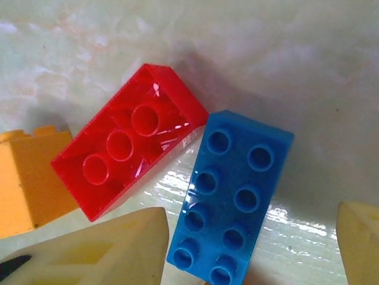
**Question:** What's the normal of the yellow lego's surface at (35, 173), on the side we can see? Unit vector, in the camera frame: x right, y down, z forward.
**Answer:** (0.82, -0.23, -0.52)

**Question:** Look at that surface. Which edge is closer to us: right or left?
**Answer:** the left edge

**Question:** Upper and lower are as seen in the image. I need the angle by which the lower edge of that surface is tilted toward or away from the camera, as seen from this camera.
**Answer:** 11 degrees toward the camera

